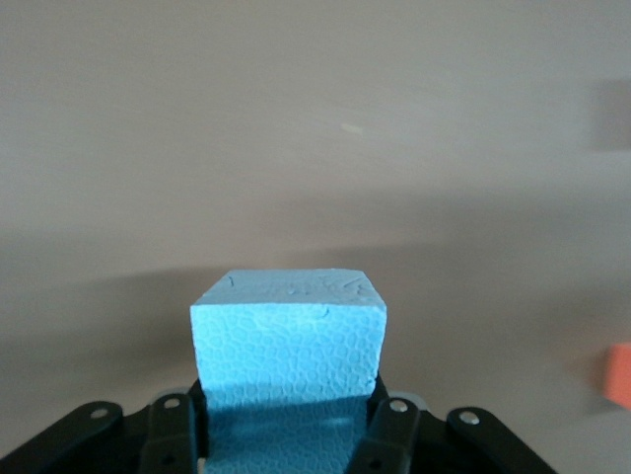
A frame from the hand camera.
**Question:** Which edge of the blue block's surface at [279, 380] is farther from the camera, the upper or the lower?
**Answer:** Lower.

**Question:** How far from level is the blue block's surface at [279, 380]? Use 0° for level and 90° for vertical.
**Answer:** 16 deg.

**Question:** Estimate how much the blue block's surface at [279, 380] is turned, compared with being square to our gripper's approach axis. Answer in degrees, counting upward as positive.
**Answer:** -7

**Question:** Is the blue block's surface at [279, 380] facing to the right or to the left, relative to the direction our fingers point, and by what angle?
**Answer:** 1 deg right.

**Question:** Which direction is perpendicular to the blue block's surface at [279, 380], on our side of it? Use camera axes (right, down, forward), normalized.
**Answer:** (0.01, 0.20, -0.98)

